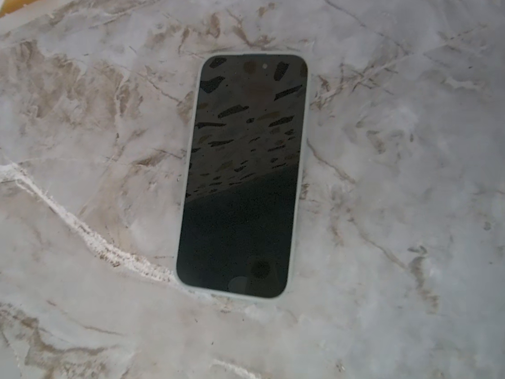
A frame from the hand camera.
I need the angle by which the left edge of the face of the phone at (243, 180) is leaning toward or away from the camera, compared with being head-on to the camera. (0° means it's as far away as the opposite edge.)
away from the camera by 5 degrees
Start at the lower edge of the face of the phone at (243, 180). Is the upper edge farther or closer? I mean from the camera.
farther
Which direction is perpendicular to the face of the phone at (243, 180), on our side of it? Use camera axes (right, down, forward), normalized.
(-0.05, -0.24, -0.97)
